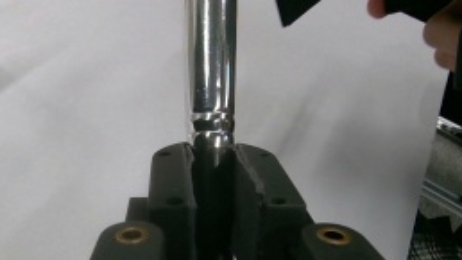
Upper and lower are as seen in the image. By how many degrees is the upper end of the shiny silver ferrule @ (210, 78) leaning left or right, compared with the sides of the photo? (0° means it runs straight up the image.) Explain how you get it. Ends: upper (210, 0); lower (210, 147)
Result: 0°
